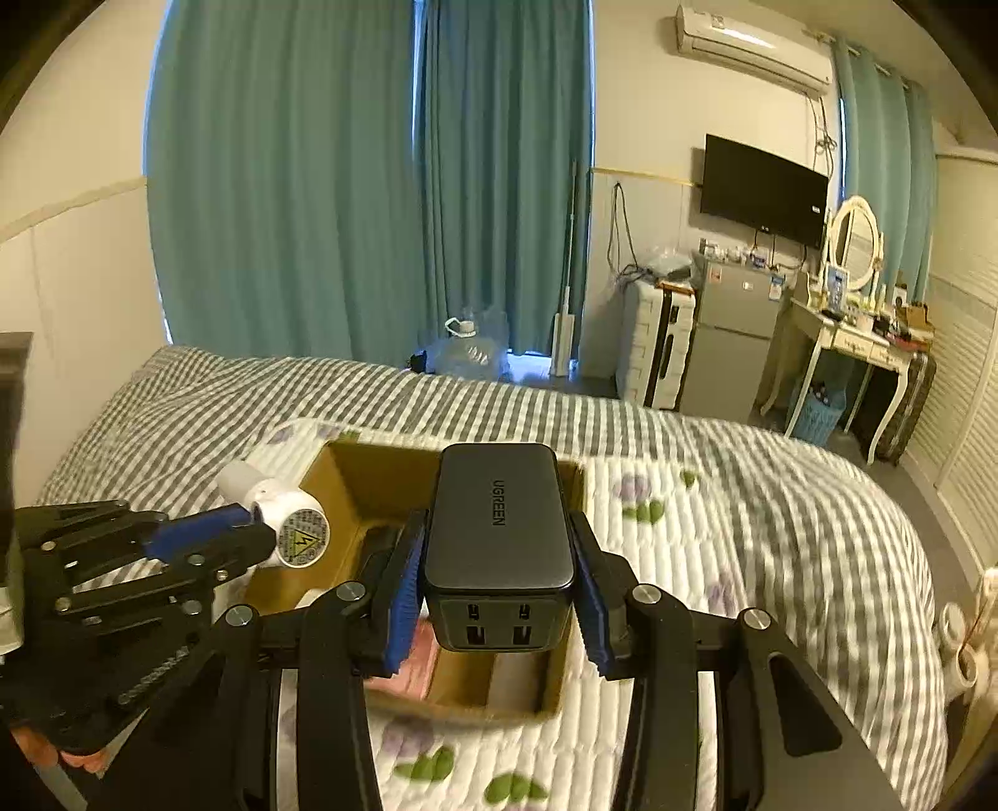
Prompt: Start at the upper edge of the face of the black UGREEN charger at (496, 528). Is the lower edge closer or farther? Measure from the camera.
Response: closer

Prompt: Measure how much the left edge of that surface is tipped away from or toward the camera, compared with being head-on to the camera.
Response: 0°

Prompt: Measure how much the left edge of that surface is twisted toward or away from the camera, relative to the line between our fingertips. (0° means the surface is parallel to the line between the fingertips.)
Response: 0°

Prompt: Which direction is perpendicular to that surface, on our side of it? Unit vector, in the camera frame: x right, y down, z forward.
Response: (0.01, -0.87, -0.50)

